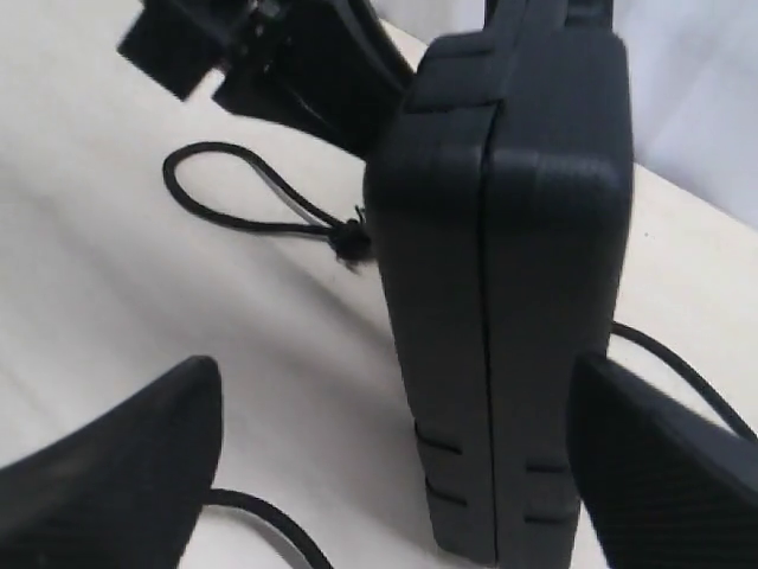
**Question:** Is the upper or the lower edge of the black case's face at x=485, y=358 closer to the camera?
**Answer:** upper

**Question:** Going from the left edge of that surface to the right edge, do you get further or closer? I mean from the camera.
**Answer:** closer

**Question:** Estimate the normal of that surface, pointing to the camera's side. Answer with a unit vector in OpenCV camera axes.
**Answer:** x=-0.28, y=0.71, z=-0.65

